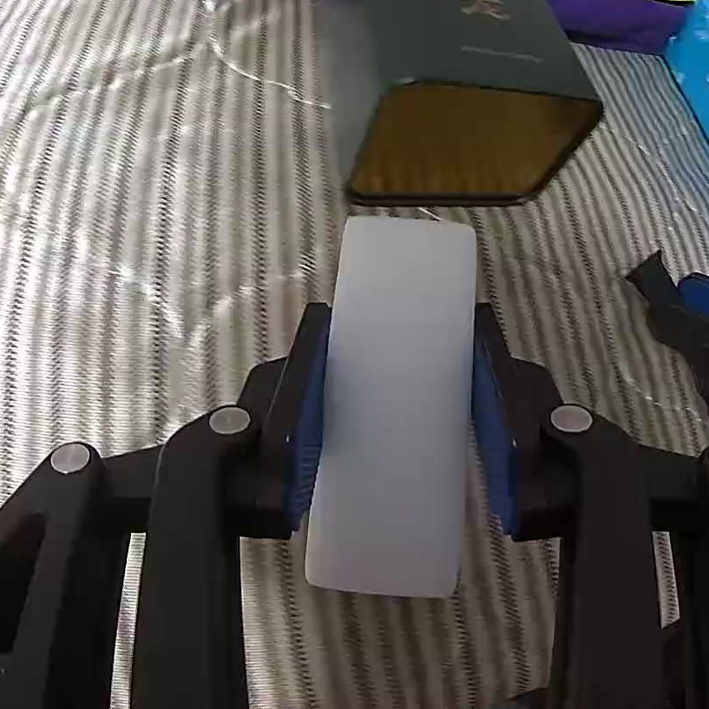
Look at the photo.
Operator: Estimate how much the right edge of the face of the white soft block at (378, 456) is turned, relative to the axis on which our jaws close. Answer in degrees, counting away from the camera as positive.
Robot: 12
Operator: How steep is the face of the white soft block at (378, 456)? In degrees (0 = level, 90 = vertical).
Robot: 12 deg
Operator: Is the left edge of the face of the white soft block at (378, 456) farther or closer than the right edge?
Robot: Closer
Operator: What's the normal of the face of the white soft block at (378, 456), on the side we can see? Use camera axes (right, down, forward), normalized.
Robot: [0.15, -0.09, -0.99]
